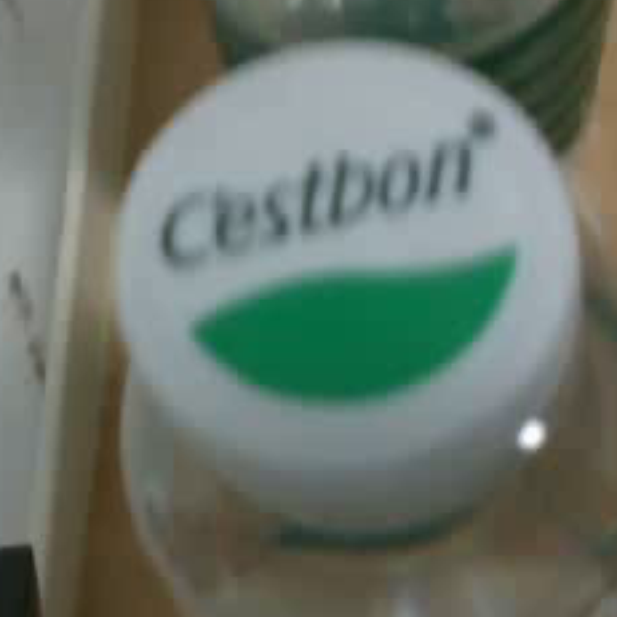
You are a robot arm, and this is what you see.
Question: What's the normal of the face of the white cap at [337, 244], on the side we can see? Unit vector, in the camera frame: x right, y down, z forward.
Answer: [-0.09, -0.27, -0.96]

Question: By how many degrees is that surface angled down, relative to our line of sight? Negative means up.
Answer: -18

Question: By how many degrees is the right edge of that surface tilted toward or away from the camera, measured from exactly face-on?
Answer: 4 degrees toward

